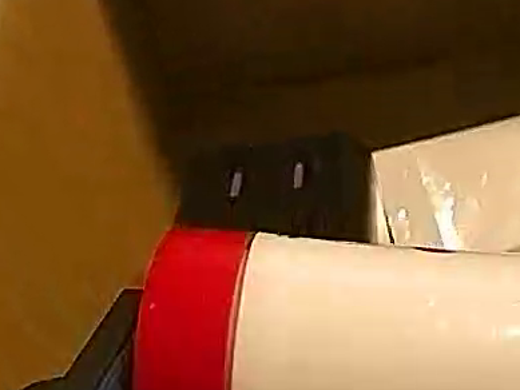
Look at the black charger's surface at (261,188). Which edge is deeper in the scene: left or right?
Left
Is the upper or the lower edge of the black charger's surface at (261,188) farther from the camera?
Upper
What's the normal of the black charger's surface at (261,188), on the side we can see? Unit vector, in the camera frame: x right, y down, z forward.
x=-0.23, y=-0.71, z=-0.66
